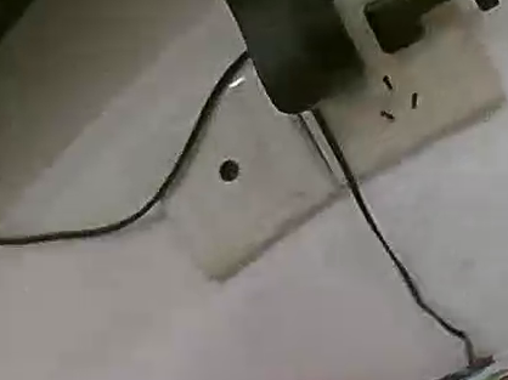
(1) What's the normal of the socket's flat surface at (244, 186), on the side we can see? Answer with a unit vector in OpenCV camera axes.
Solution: [-0.38, 0.24, -0.89]
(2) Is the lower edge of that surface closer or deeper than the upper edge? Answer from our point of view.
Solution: deeper
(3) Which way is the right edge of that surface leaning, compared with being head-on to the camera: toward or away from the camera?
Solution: toward the camera
